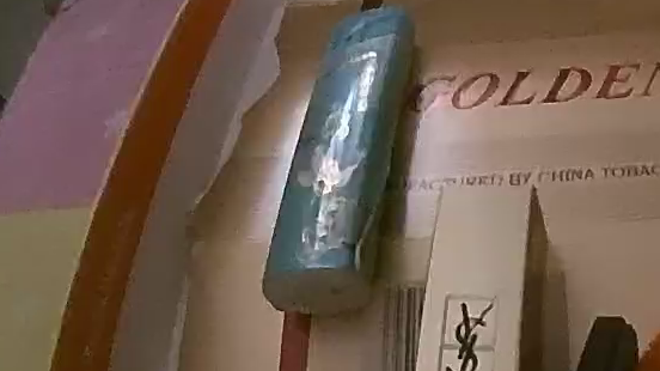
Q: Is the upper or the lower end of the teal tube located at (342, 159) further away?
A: upper
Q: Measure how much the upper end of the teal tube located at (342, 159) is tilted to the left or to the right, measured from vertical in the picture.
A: 12 degrees right
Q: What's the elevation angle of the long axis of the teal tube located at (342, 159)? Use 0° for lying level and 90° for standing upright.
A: 1 degree
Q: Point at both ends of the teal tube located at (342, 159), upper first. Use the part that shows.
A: (383, 2) and (313, 318)
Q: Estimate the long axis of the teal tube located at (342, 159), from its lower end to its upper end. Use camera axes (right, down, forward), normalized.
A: (0.18, -0.77, 0.61)
